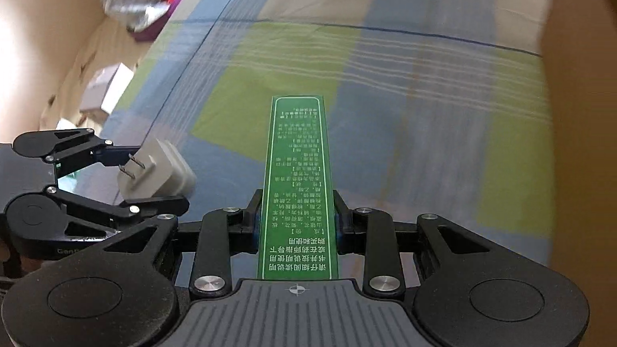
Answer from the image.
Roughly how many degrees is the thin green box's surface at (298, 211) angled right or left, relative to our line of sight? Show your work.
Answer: Normal (right, down, forward): [0.00, -0.63, -0.78]
Result: 2 degrees left
